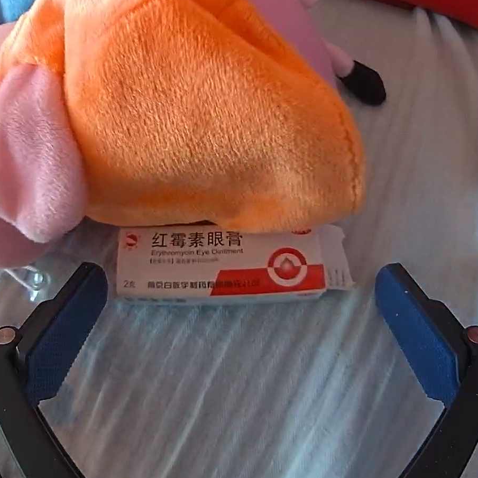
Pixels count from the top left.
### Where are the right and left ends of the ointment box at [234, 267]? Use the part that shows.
[352, 263] and [116, 262]

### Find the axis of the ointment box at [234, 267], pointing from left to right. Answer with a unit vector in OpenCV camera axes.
(1.00, 0.00, -0.01)

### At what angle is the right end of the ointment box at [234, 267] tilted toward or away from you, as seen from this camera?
Toward by 2 degrees.

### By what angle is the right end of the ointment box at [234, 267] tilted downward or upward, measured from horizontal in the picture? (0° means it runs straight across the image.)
0 degrees.

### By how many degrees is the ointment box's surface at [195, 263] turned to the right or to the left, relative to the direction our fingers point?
Left by 3 degrees.

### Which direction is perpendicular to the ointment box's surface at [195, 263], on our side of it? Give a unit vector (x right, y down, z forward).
(-0.04, -0.18, -0.98)

